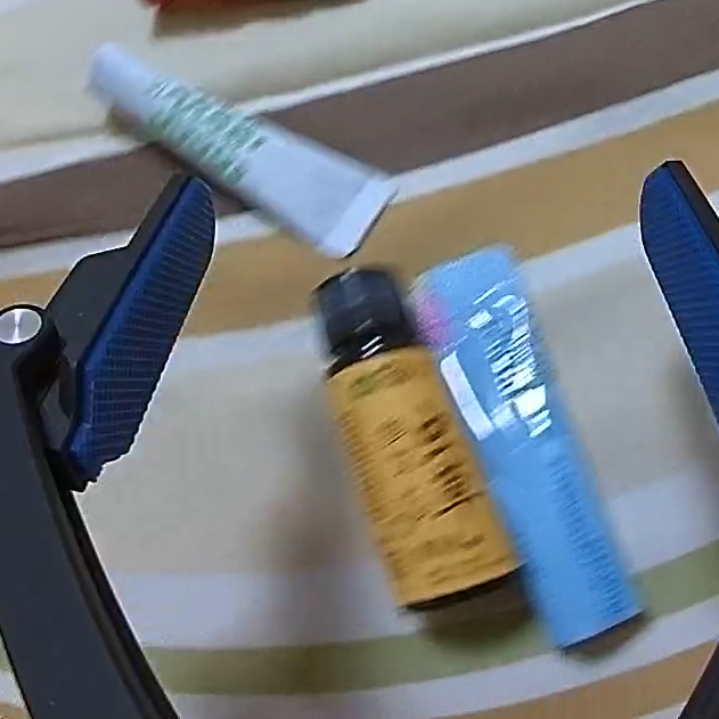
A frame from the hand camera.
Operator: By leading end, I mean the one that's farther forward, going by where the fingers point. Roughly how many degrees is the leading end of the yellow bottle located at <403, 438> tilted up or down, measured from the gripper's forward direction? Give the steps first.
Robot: Ends: upper <349, 270>; lower <463, 599>
Axis, lower to upper (right, down, forward): [-0.26, -0.91, 0.33]
Fingers: [0.07, -0.70, 0.71]
Result: 26 deg up
